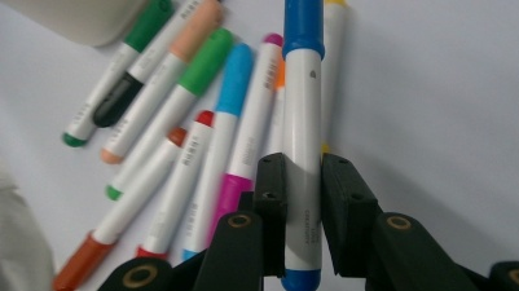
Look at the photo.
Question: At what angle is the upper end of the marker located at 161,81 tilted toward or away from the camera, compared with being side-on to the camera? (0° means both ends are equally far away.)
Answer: 4° toward

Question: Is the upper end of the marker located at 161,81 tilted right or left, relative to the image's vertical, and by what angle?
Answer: 35° right

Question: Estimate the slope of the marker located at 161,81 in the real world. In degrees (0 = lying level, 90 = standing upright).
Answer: 1°

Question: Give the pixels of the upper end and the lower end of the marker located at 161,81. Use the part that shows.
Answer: 217,1 and 106,162

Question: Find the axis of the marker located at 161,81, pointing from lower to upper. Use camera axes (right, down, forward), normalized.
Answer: x=0.58, y=-0.81, z=-0.05

